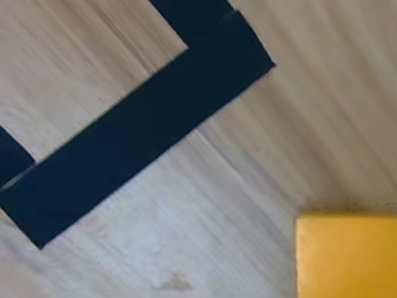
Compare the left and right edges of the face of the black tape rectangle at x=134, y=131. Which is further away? Left
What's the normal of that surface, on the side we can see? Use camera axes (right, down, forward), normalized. (-0.16, -0.04, -0.99)
